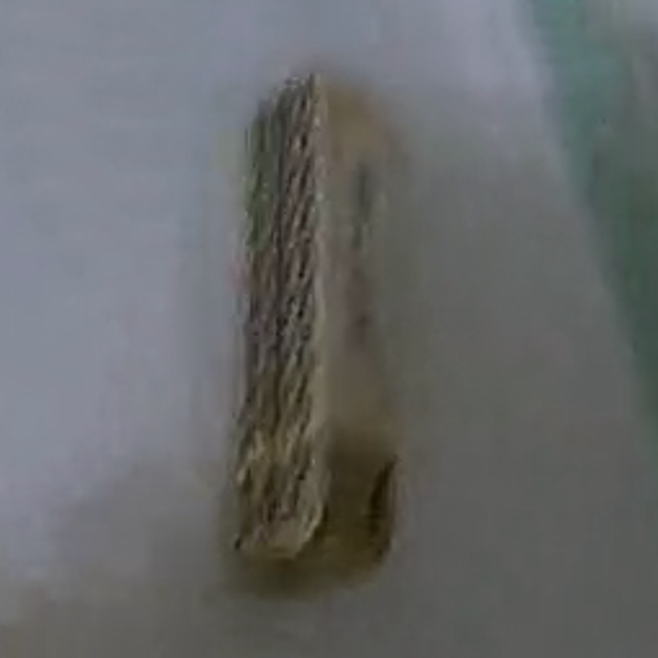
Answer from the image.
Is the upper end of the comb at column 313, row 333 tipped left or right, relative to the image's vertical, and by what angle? 0 deg
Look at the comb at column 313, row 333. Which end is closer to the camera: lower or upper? lower
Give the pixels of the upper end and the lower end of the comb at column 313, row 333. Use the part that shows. column 307, row 73 and column 311, row 593
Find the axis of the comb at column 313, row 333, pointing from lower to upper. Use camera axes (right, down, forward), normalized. [-0.01, -0.90, 0.43]
